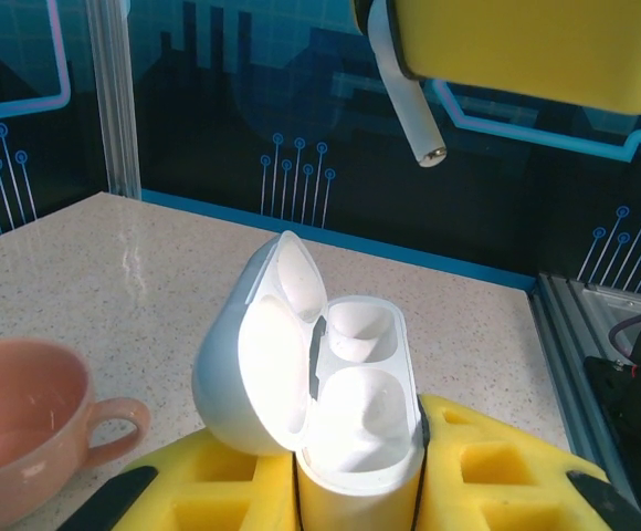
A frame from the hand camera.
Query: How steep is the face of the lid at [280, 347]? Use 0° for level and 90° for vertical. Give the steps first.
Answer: Normal (right, down, forward): x=0.87, y=-0.40, z=-0.28
Up: x=0.11, y=-0.86, z=-0.49
Result: 54 deg
